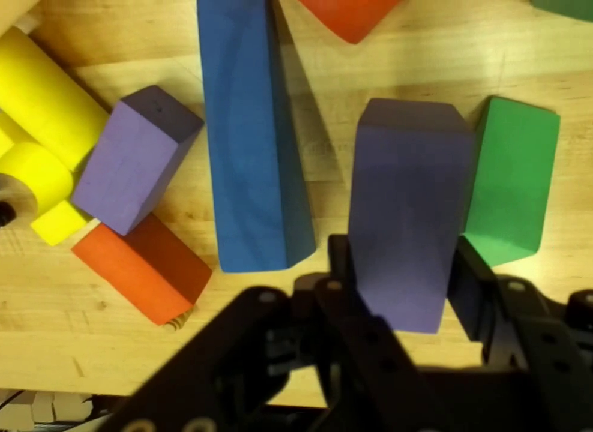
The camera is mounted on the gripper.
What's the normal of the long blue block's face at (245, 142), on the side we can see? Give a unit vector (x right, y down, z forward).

(-0.25, 0.07, -0.97)

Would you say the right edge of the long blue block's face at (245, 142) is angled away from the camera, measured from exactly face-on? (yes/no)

No.

